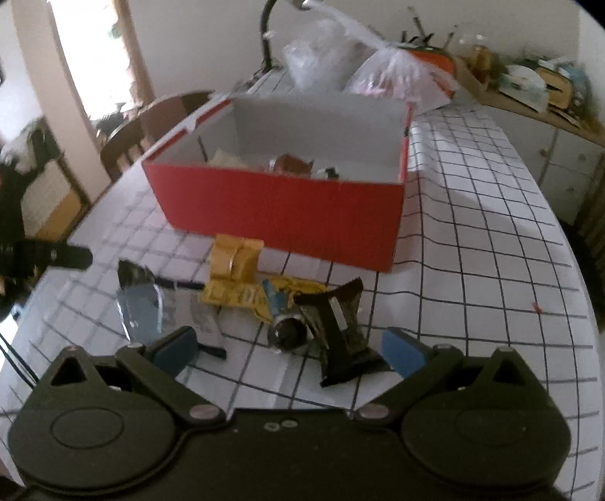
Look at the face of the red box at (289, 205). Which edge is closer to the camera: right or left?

right

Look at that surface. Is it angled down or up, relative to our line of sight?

down

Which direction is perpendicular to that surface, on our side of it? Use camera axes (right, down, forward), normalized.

(-0.34, 0.76, -0.55)

